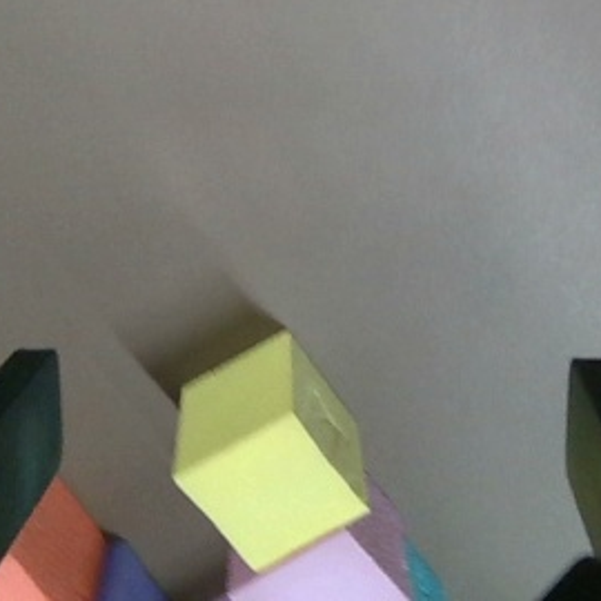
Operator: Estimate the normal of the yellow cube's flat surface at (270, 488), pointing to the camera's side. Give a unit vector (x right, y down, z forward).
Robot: (0.06, 0.49, -0.87)
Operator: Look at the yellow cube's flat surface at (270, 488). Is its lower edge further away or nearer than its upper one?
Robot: further away
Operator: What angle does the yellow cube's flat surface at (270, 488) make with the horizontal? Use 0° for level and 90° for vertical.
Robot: 2 degrees
